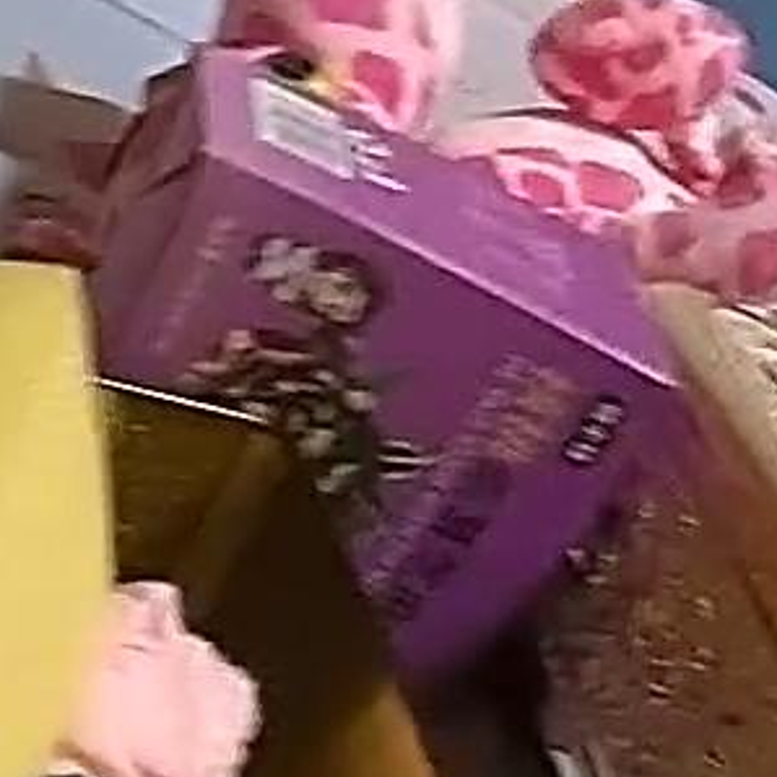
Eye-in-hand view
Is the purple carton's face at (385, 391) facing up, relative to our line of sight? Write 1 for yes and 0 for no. 0
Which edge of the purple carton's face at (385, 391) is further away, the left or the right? The right edge.
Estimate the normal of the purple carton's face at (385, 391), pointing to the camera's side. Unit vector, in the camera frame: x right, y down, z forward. [0.12, 0.51, -0.85]
